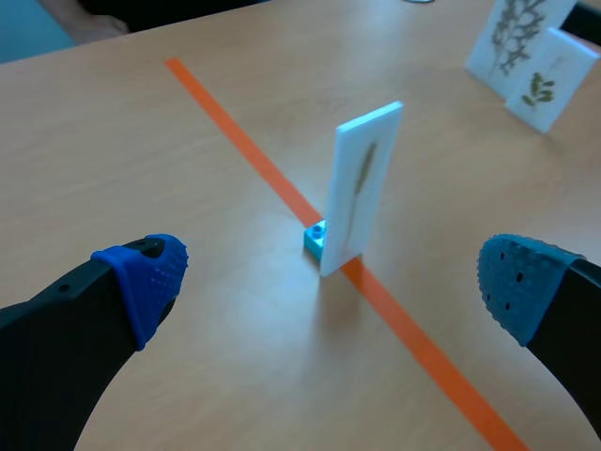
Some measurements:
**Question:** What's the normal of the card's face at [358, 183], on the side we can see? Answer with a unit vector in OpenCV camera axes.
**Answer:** [0.61, 0.62, -0.50]

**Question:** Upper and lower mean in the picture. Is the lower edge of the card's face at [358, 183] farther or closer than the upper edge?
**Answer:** farther

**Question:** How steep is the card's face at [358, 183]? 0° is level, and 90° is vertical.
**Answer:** 86°

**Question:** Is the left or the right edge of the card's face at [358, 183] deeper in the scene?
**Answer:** the right edge

